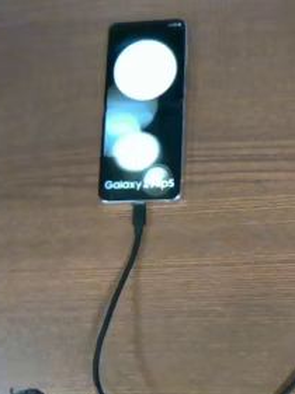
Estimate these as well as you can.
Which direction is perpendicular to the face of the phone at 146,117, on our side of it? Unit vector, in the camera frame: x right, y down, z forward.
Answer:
(-0.35, -0.27, -0.90)
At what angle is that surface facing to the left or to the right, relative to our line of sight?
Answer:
to the left by 22°
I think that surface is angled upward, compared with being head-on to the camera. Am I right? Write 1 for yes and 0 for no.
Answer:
1
